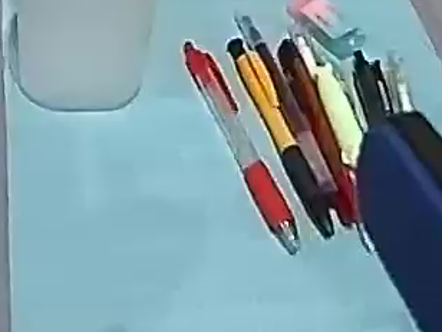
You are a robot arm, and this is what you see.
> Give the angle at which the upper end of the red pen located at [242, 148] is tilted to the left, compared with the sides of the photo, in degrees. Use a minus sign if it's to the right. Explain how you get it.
Ends: upper [189, 42]; lower [294, 253]
Result: 26
